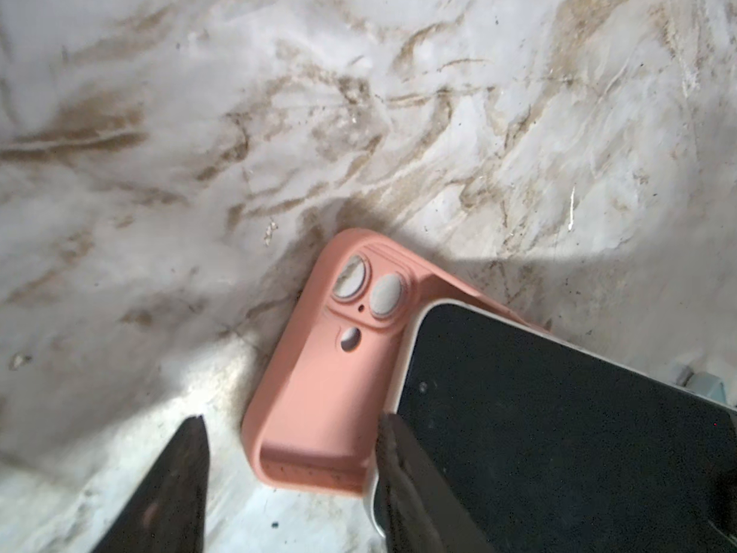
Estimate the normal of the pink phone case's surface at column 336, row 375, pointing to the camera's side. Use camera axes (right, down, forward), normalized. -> [0.53, 0.23, -0.82]
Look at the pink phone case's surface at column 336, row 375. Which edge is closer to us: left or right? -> The left edge
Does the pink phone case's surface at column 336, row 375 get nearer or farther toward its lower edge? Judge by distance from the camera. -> Farther
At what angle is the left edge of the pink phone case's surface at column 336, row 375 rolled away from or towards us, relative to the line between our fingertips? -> 21° towards us
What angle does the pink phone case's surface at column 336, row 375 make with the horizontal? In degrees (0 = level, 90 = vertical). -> 6°
